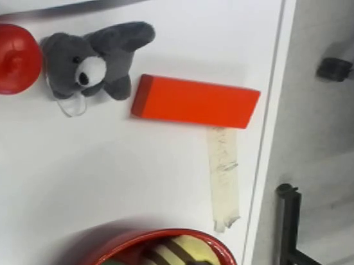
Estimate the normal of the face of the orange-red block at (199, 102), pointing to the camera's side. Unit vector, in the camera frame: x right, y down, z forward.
(0.55, 0.30, -0.78)
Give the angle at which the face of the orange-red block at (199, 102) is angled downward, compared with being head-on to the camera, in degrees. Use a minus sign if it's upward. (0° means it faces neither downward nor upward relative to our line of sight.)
18
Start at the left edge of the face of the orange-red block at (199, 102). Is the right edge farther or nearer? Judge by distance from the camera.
Farther.
